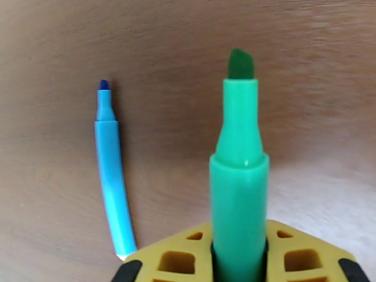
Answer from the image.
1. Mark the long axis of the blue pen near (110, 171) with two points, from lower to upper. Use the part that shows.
(128, 259) and (104, 80)
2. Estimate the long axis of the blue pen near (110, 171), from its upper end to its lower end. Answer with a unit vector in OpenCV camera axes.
[0.07, 0.99, 0.10]
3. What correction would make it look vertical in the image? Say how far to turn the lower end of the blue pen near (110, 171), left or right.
turn it left by 8 degrees
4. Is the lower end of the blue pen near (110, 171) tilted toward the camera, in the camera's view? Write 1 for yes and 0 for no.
0
